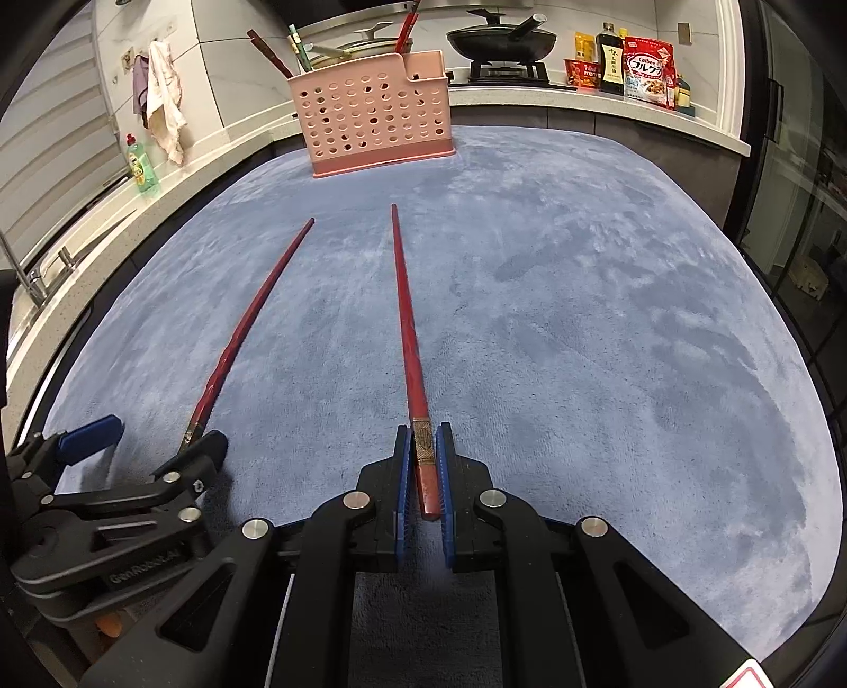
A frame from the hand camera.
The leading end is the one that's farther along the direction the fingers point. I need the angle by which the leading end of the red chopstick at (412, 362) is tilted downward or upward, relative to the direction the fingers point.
35 deg up.

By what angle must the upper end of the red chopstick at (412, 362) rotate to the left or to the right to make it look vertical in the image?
Turn it 7 deg right.

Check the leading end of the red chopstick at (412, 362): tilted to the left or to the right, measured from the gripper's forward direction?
Left.

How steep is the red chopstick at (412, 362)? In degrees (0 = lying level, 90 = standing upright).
1 deg.

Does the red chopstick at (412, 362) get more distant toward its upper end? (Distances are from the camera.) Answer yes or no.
Yes.

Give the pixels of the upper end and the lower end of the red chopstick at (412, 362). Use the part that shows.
(393, 204) and (433, 519)

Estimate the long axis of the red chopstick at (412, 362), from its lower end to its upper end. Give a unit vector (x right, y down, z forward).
x=-0.12, y=-0.73, z=0.67

